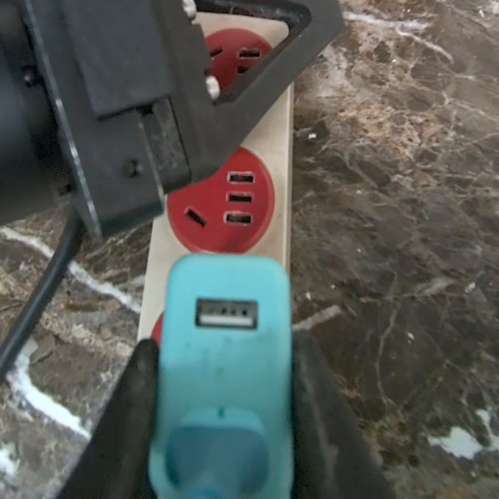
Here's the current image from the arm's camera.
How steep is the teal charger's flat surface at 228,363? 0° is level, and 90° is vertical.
12°
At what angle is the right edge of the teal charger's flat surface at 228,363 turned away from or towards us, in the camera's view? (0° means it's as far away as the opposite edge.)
away by 1°
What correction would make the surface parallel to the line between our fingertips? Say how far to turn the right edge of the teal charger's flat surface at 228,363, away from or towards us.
0°
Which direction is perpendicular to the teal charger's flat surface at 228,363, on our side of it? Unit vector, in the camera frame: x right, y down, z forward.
[0.05, -0.24, -0.97]
